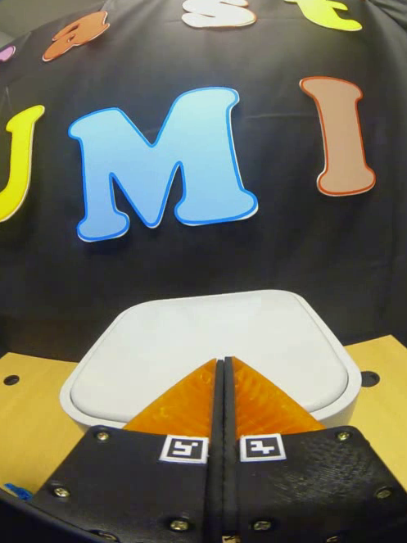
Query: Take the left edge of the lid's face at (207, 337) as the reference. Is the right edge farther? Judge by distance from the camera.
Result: no
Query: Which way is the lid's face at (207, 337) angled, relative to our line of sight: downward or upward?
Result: upward
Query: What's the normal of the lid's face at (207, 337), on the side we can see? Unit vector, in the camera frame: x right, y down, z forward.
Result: x=-0.09, y=-0.96, z=-0.28
